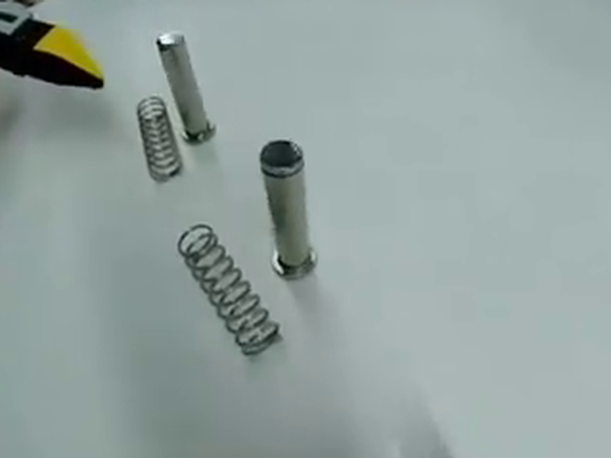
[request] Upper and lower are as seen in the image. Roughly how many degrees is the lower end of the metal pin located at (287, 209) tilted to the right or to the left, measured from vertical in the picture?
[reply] to the right by 6 deg
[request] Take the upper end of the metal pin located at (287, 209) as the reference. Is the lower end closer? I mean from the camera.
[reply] no
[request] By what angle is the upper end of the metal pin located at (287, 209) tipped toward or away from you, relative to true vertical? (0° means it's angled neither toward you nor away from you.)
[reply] toward me by 1 deg
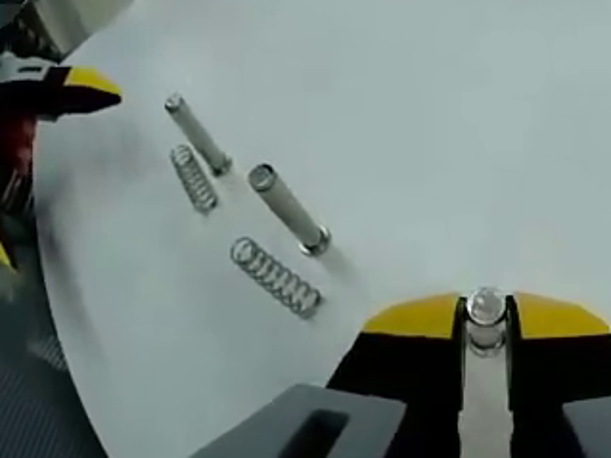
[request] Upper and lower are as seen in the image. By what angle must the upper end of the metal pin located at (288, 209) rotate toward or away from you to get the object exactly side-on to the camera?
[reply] turn it away from me by 51 deg
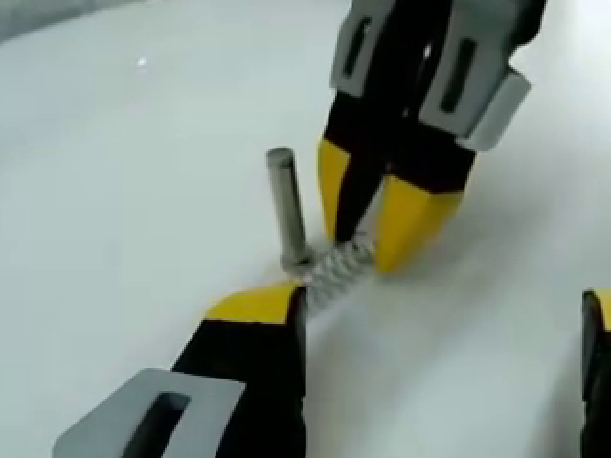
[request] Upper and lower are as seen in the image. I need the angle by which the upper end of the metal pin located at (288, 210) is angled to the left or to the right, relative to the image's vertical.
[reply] to the left by 10 deg
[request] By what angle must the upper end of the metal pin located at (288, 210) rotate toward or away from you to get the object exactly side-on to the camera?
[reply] turn it away from me by 40 deg
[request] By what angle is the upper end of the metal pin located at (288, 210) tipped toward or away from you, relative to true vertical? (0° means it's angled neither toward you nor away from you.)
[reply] toward me by 2 deg
